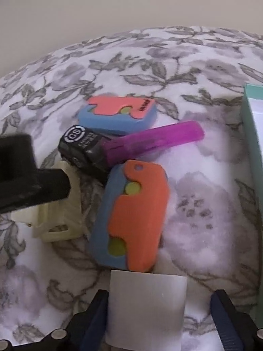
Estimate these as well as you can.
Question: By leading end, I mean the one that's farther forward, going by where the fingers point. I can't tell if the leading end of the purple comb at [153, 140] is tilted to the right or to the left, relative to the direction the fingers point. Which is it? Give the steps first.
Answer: Ends: right [202, 127]; left [104, 156]
Axis, left to right (right, down, forward): x=0.90, y=-0.34, z=0.27
Fingers: x=0.13, y=0.04, z=0.99
Result: Right.

